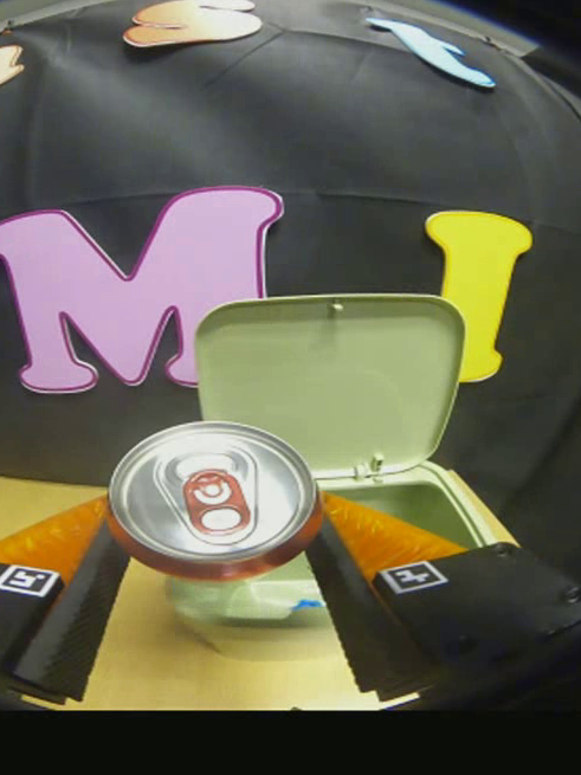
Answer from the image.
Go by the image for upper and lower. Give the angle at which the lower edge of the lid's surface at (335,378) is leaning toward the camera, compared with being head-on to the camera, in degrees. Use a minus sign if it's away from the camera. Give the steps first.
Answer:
Normal (right, down, forward): [0.05, 0.41, -0.91]
Result: -23
